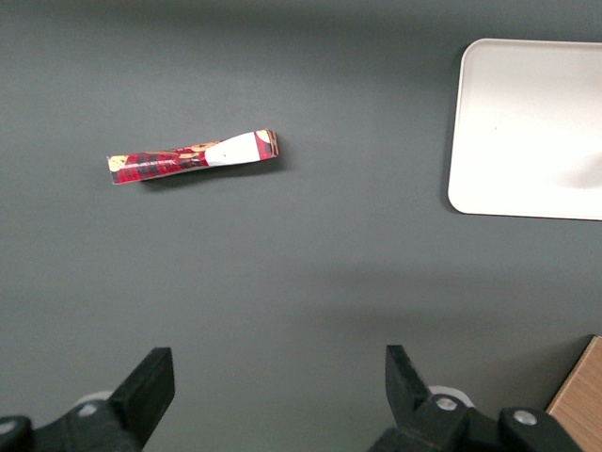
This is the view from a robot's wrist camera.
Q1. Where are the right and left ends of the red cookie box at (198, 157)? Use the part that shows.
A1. (278, 143) and (110, 173)

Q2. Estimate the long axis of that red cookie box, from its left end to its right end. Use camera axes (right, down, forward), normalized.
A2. (0.99, -0.16, -0.06)

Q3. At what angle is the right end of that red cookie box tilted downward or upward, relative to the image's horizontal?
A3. up by 10°

